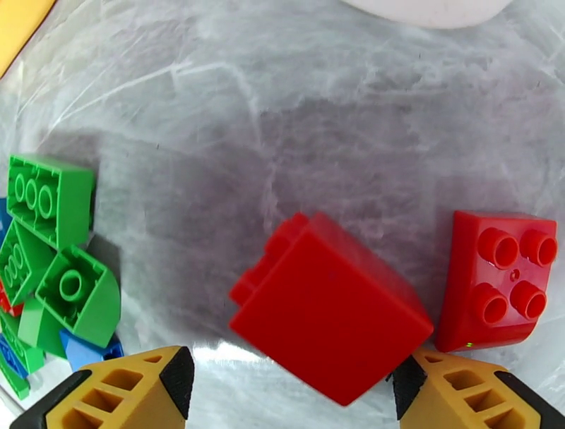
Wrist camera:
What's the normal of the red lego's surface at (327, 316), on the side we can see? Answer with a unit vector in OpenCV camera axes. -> x=-0.22, y=0.12, z=-0.97
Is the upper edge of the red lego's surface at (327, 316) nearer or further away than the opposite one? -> nearer
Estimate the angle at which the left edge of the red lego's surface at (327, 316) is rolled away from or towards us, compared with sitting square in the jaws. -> away by 11°
